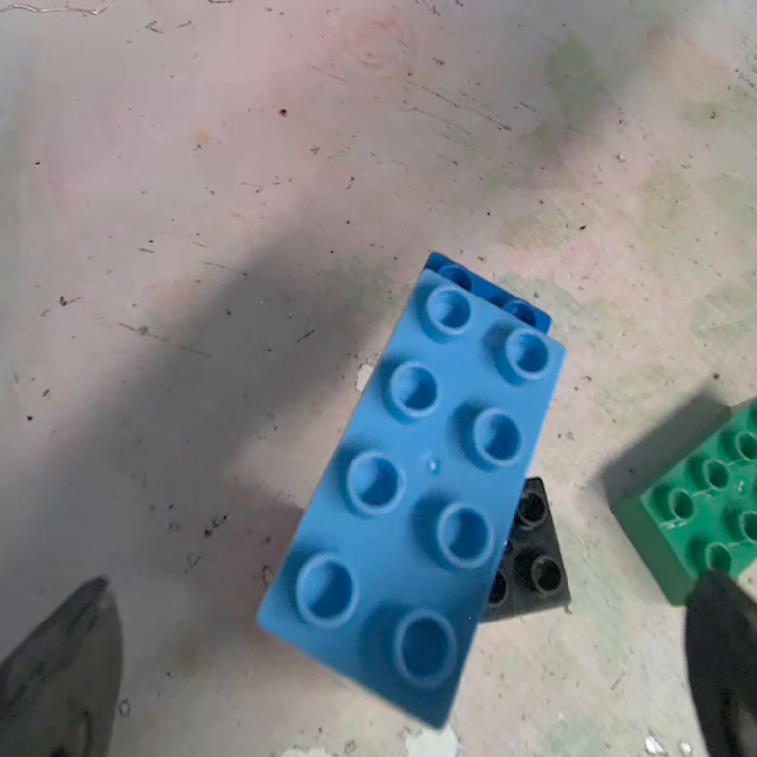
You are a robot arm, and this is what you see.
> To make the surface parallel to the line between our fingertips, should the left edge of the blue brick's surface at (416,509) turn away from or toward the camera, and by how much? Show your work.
Normal (right, down, forward): x=0.11, y=-0.29, z=-0.95
Line between the fingertips: x=1.00, y=0.00, z=-0.04
Result: Turn it 8 deg away from the camera
